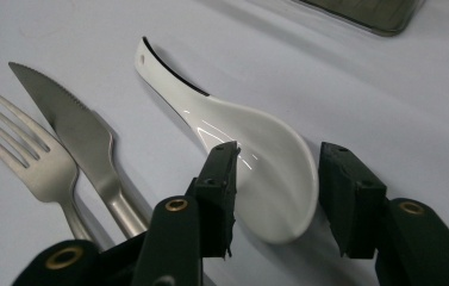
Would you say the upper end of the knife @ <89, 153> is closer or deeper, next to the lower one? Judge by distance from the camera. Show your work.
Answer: Ends: upper <28, 57>; lower <140, 233>
Axis, lower to upper (right, down, forward): x=-0.62, y=-0.63, z=0.46
Result: Deeper.
